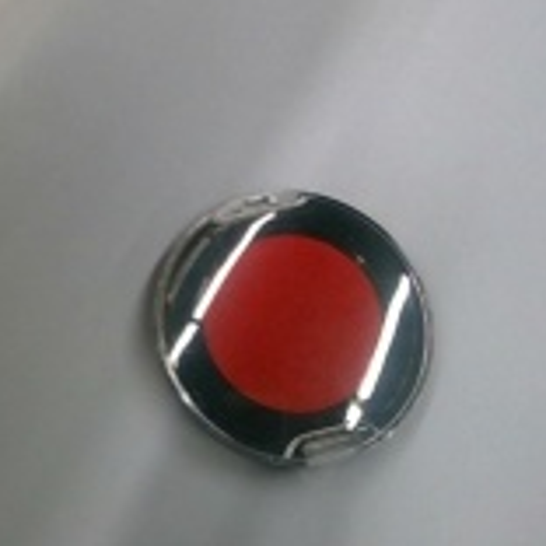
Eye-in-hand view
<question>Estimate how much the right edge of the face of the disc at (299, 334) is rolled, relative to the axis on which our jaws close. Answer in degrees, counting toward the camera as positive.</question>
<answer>1</answer>
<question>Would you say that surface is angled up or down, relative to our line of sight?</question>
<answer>up</answer>
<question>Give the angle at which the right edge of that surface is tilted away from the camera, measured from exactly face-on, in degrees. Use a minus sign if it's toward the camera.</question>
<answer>8</answer>
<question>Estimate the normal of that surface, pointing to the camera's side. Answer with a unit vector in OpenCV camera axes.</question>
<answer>(0.10, -0.32, -0.94)</answer>
